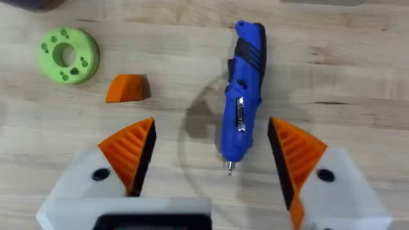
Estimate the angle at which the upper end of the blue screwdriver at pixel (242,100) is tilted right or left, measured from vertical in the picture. 9 deg right
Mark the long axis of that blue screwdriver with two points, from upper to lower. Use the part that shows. (255,21) and (230,175)
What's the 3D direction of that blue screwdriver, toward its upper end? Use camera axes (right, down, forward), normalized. (0.15, -0.99, -0.05)
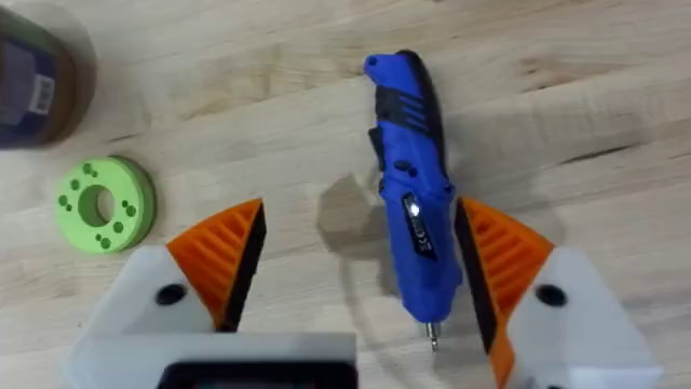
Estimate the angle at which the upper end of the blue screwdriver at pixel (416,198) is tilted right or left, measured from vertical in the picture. 7 deg left
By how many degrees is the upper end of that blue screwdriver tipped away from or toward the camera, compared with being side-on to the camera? 2 deg away from the camera
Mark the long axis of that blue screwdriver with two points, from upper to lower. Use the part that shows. (399,50) and (434,350)
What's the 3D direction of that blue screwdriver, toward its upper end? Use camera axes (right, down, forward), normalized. (-0.10, -0.99, 0.06)
